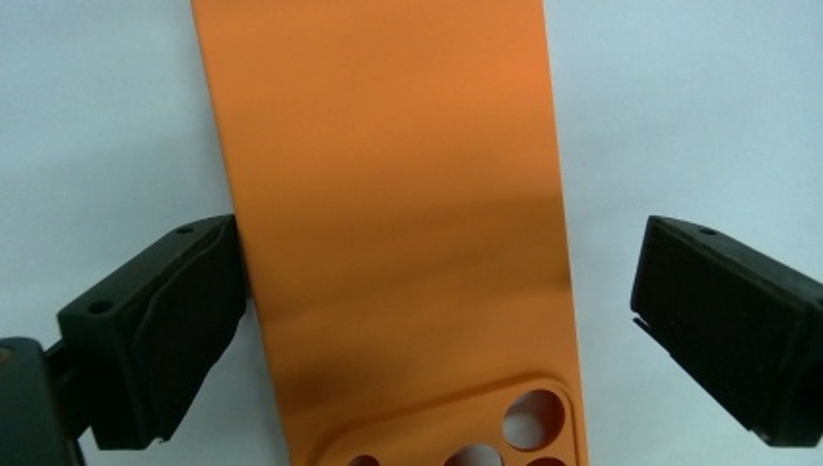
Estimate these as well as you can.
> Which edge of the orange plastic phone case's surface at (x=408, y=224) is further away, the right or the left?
Right
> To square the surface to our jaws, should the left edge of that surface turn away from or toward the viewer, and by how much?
Turn it away from the viewer by 13°
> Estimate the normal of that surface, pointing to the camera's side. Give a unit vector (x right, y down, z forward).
x=0.22, y=0.11, z=-0.97
